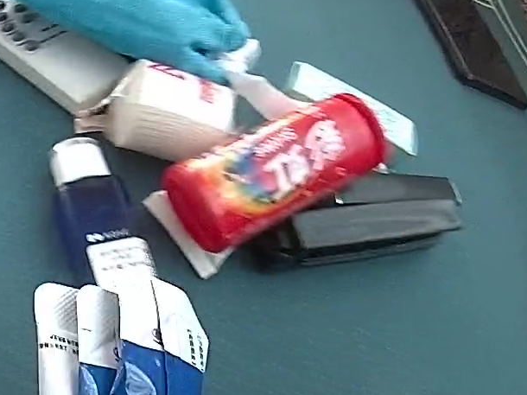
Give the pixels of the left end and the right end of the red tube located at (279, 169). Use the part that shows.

(184, 226) and (374, 115)

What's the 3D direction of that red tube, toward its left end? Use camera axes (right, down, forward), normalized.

[-0.74, 0.47, -0.47]

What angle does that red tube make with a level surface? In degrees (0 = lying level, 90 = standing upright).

8 degrees

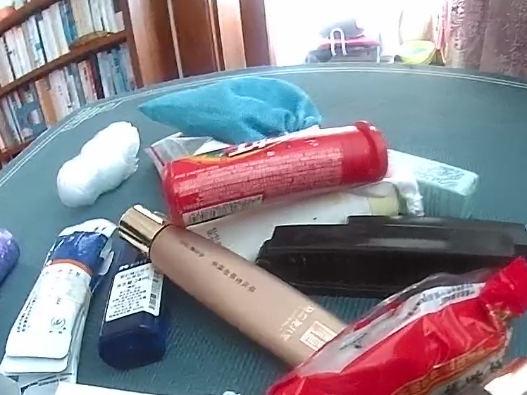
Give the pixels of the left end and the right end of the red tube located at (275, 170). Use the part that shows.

(165, 199) and (388, 151)

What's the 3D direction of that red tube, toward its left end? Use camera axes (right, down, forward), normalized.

[-0.96, 0.22, -0.16]

